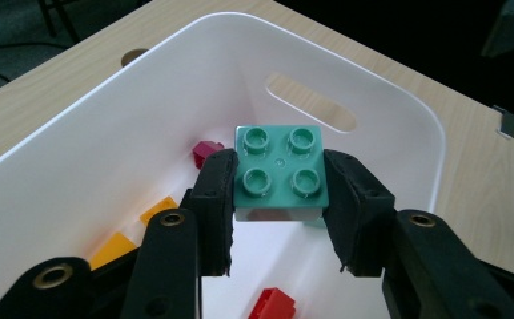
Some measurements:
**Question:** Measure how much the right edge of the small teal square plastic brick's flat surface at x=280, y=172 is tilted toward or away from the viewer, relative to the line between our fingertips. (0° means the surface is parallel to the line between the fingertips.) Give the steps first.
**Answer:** Normal (right, down, forward): x=-0.07, y=-0.41, z=-0.91
Line between the fingertips: x=1.00, y=0.00, z=0.01
Result: 5° toward the viewer

